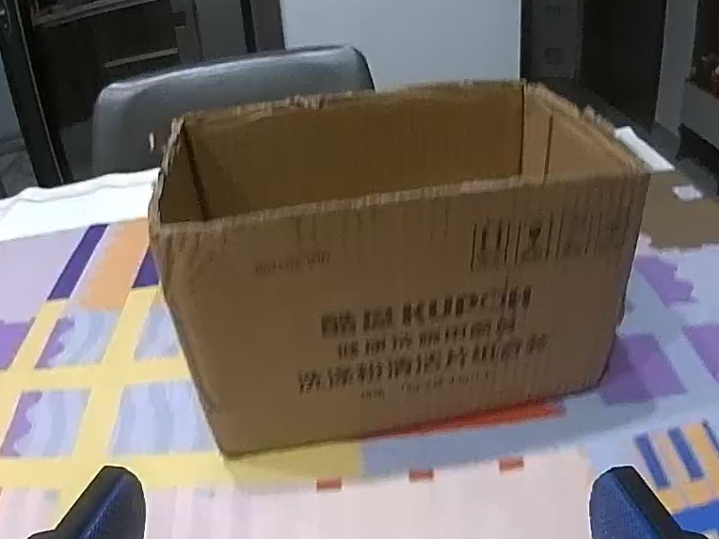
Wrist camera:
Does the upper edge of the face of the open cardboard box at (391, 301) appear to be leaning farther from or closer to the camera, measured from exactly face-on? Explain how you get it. Normal (right, down, forward): x=0.16, y=0.57, z=-0.81
Result: Closer
